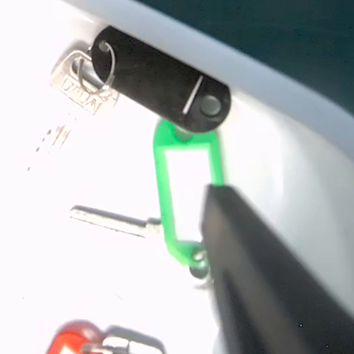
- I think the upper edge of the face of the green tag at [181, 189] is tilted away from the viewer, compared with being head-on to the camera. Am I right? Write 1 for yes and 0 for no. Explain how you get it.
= Normal (right, down, forward): [-0.02, 0.43, -0.90]
Result: 0
